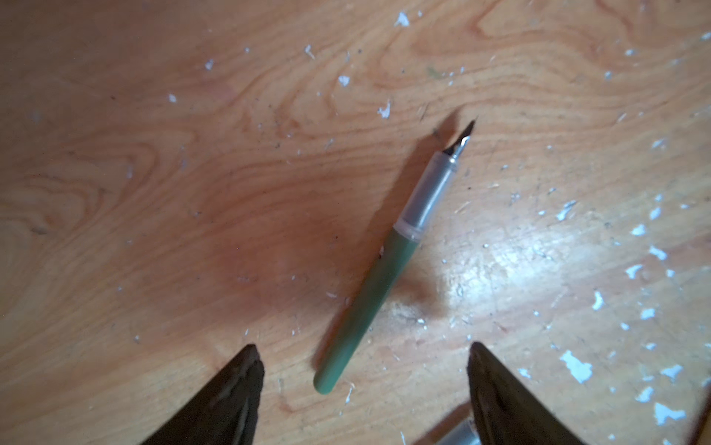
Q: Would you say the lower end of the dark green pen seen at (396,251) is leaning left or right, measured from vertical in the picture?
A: Left
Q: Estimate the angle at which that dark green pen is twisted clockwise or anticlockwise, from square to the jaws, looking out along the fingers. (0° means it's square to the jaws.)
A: Clockwise by 27°
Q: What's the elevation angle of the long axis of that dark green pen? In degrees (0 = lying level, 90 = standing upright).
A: 2°
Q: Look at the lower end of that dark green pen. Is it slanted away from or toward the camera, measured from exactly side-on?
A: Away from the camera
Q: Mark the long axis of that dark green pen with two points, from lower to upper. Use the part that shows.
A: (317,391) and (470,117)
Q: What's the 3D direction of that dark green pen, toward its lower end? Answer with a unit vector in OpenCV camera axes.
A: (-0.45, 0.84, 0.30)
